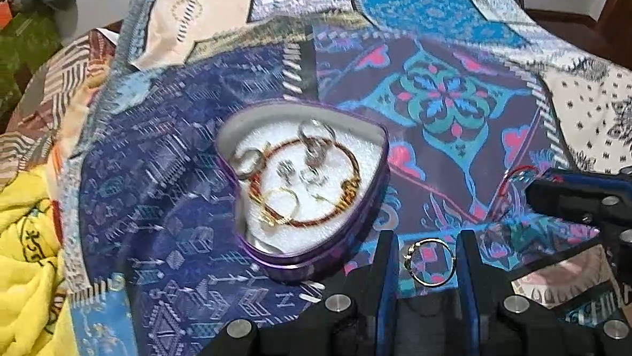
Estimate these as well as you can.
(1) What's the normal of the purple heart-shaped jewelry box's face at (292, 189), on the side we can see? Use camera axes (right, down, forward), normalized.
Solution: x=-0.07, y=-0.56, z=-0.83
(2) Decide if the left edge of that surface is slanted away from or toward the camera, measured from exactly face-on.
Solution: away from the camera
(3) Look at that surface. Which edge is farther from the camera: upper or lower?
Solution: the upper edge
